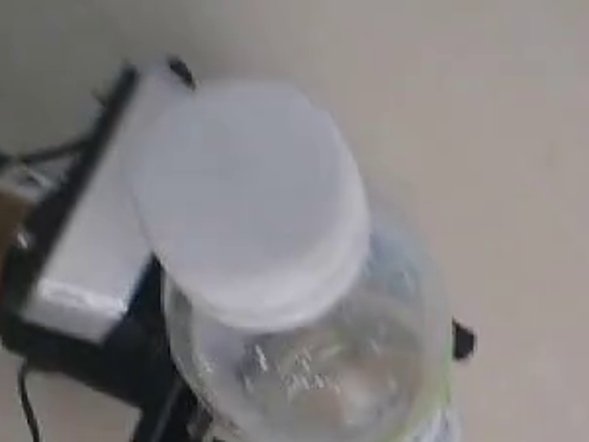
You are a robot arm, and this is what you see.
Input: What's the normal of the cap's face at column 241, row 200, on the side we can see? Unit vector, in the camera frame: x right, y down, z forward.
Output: (-0.16, -0.30, -0.94)
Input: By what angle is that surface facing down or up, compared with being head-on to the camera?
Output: 19 degrees up
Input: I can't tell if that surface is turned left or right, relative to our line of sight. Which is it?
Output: Left
